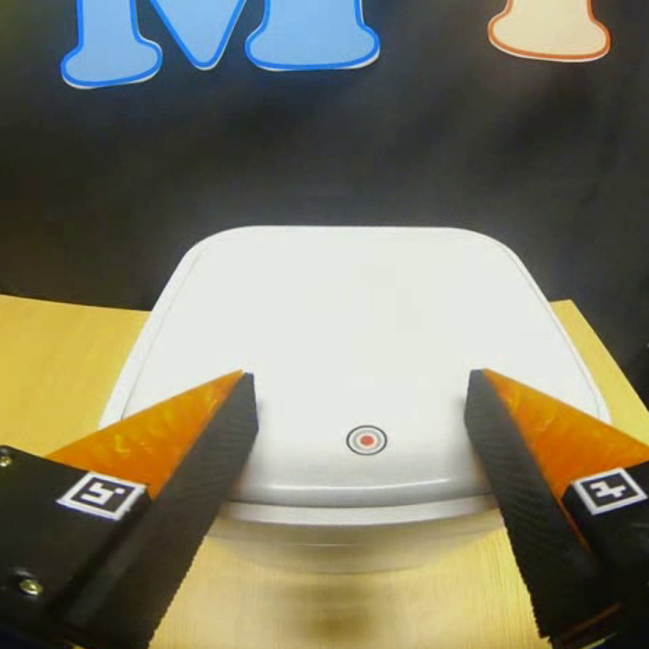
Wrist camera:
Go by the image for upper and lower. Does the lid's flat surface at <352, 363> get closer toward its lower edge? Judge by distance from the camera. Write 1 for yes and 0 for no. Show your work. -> Normal (right, down, forward): (-0.03, -0.69, -0.72)
Result: 1
